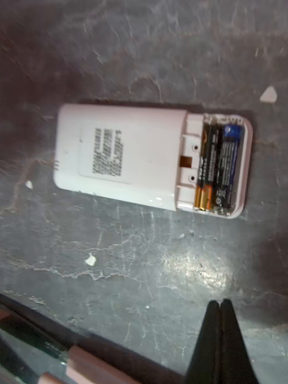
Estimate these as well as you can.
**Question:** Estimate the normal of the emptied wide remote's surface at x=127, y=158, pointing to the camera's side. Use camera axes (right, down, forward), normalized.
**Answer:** x=-0.56, y=0.02, z=-0.83

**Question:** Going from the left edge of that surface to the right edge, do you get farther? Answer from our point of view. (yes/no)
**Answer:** no

